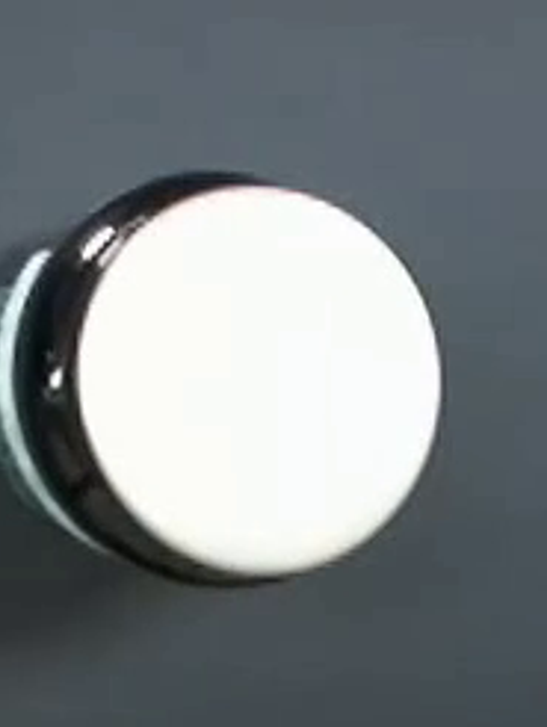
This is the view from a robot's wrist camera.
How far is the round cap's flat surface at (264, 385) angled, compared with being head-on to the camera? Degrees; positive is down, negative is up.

-2

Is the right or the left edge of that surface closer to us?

Left.

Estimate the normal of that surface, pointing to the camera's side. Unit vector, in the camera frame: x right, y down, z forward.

x=0.23, y=-0.04, z=-0.97

